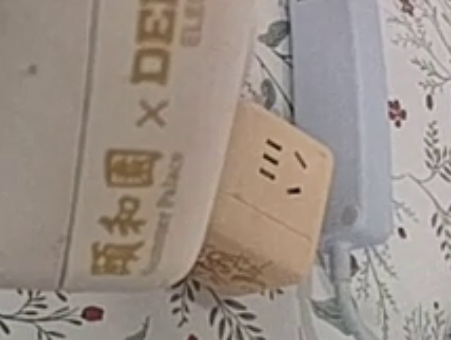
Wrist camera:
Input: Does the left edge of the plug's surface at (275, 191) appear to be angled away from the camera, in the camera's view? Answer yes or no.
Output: no
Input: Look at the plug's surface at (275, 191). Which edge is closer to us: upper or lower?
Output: lower
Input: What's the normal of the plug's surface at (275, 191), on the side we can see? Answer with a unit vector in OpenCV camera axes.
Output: [0.57, -0.27, -0.78]
